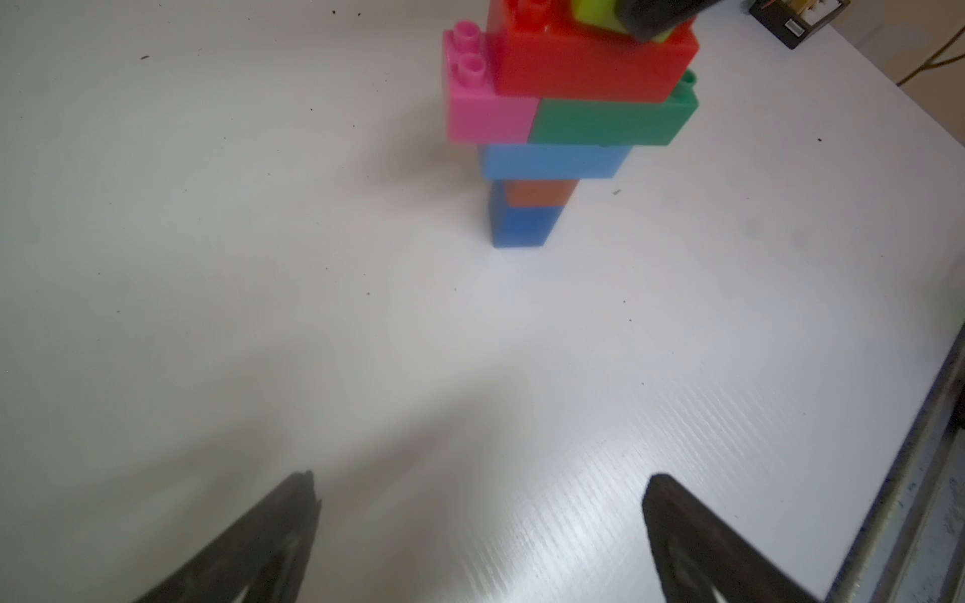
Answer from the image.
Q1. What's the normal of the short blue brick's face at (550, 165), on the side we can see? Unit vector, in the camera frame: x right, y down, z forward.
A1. (0.16, 0.92, -0.36)

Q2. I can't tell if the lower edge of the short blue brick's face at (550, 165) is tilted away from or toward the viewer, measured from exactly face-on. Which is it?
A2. Away from the viewer

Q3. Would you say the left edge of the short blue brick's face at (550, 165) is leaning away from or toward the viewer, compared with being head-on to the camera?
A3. Toward the viewer

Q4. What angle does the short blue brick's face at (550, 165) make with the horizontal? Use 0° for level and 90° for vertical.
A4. 88 deg

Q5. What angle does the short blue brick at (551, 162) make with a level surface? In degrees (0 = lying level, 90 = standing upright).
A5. 2 deg

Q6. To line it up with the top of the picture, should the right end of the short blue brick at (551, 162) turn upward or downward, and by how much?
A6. 0 deg

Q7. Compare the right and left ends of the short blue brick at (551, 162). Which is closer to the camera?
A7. The left end

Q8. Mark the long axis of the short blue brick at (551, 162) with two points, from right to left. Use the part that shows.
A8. (630, 162) and (478, 163)

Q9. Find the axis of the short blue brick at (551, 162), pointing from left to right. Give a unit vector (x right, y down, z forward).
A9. (0.97, -0.08, 0.21)

